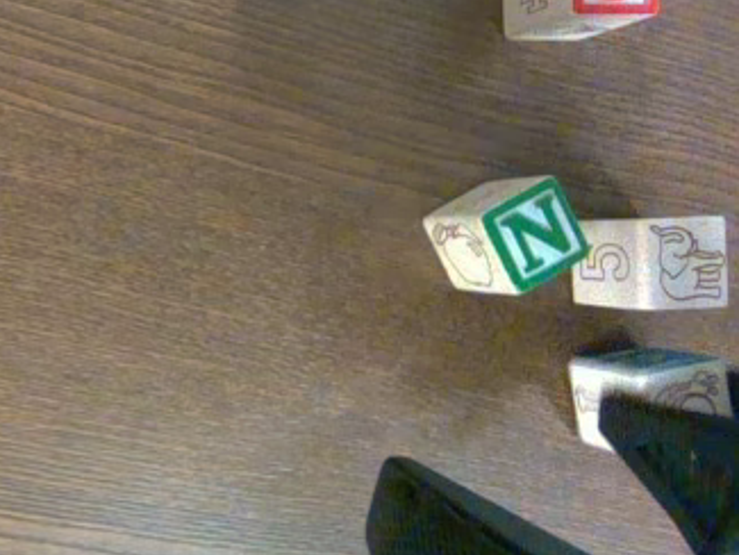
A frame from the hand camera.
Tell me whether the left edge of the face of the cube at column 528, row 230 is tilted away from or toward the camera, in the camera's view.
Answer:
Toward the camera.
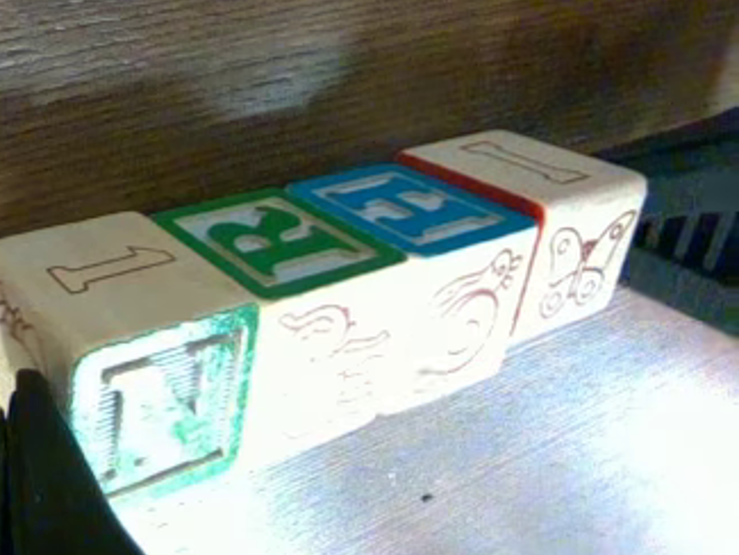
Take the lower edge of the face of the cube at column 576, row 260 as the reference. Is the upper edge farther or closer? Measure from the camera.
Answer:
Closer.
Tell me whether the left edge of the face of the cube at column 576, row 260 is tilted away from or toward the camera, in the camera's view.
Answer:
Toward the camera.
